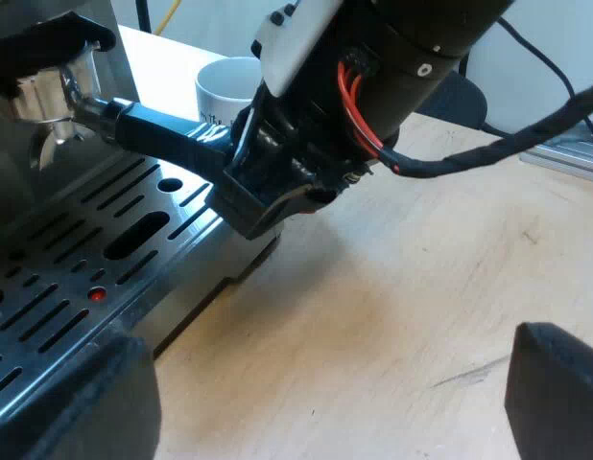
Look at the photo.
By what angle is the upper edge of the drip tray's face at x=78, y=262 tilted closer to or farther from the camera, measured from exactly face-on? 48 degrees farther
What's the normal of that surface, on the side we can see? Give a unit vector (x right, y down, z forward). [0.02, -0.76, -0.65]
